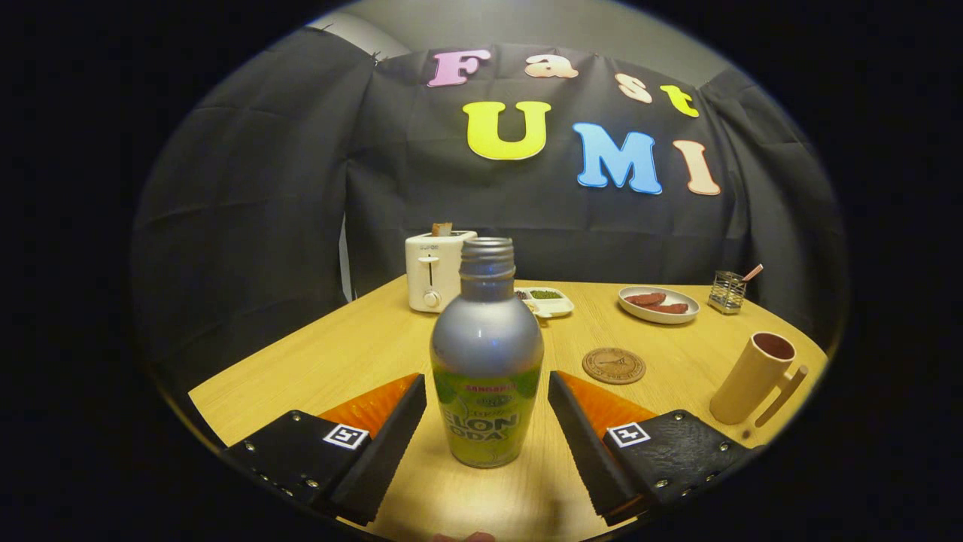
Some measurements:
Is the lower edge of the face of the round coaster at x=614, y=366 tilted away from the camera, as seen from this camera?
No.

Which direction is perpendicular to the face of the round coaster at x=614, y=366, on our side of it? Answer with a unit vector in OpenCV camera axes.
(0.00, -0.96, -0.26)

